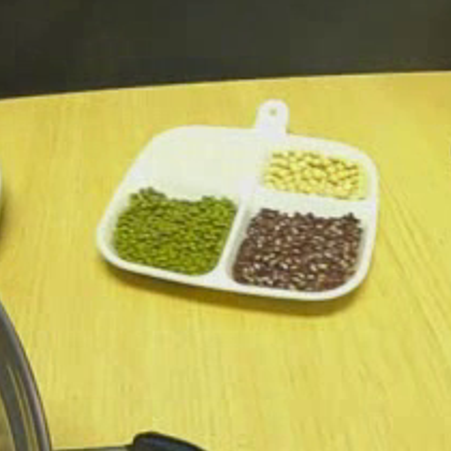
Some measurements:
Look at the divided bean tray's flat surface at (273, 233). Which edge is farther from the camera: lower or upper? The upper edge.
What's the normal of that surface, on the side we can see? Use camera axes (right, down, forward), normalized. x=-0.02, y=-0.74, z=-0.68
